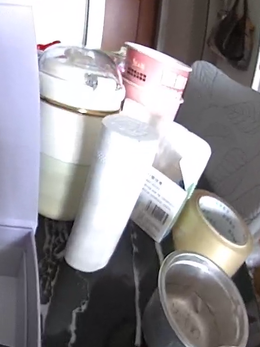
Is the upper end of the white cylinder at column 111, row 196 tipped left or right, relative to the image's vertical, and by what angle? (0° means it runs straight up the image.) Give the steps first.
Ends: upper column 135, row 118; lower column 80, row 271
Result: right by 20 deg

